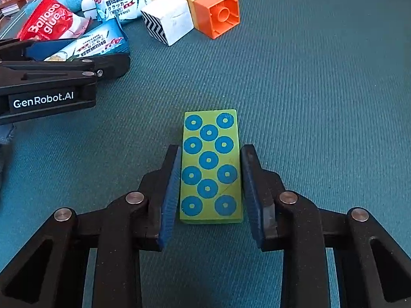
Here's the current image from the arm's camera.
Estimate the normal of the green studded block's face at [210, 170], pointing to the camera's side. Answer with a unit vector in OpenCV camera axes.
x=-0.12, y=-0.36, z=-0.92

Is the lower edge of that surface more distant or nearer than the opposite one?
nearer

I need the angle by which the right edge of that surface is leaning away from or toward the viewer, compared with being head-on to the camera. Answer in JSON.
{"direction": "toward", "degrees": 6}

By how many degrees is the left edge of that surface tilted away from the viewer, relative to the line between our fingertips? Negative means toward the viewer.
6

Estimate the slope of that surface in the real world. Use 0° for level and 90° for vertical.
3°

